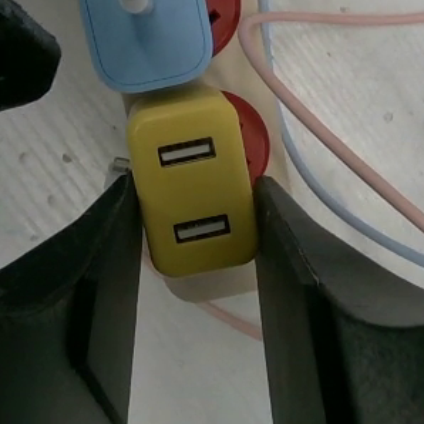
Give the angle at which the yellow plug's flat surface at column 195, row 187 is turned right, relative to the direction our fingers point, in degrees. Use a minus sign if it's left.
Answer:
7
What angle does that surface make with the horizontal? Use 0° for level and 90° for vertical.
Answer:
2°
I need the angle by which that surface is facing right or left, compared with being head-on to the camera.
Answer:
4° right
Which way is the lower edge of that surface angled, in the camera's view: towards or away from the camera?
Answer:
away from the camera
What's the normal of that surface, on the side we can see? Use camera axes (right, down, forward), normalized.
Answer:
[0.09, 0.27, -0.96]
